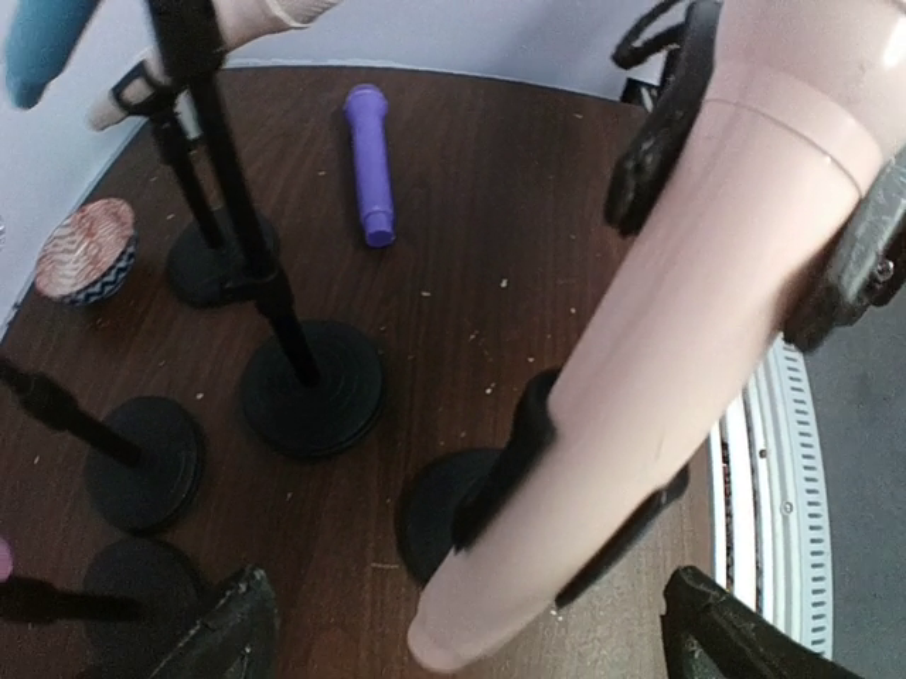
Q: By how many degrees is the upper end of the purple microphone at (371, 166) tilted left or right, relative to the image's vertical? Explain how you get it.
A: Ends: upper (363, 85); lower (380, 247)
Result: Left by 6°.
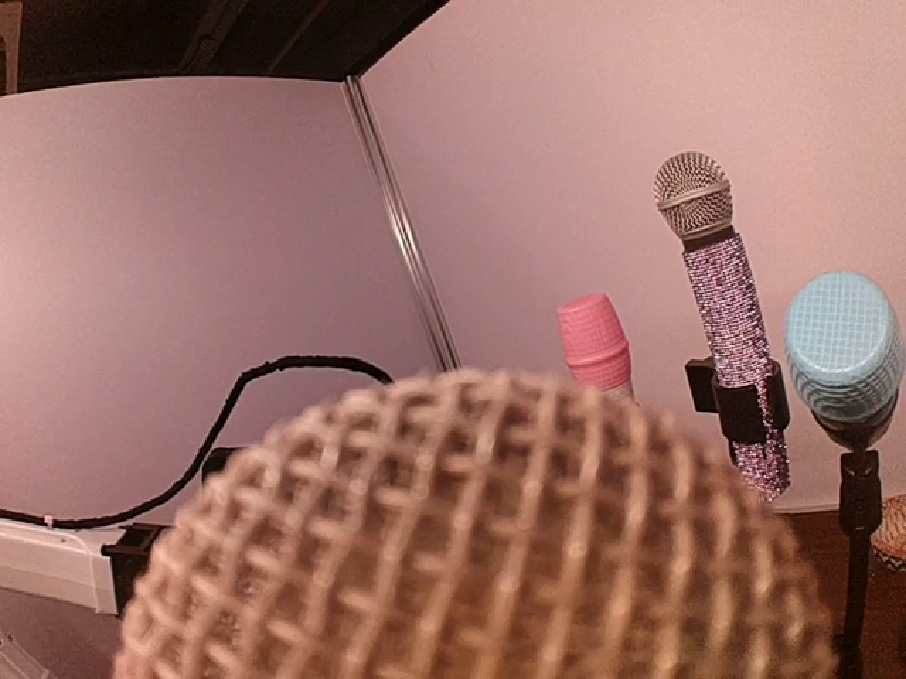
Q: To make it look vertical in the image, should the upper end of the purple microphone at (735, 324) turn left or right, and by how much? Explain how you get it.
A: Ends: upper (674, 156); lower (774, 499)
Result: Turn it right by 16°.
